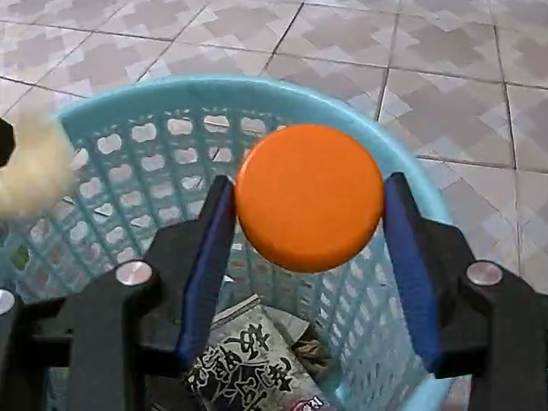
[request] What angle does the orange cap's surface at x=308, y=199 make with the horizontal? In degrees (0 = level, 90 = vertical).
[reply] 21°.
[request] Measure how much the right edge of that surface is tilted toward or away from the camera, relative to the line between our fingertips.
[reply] 2° away.
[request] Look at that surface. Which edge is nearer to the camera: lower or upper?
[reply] Lower.
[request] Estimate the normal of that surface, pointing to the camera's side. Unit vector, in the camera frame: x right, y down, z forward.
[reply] x=-0.03, y=-0.32, z=-0.95
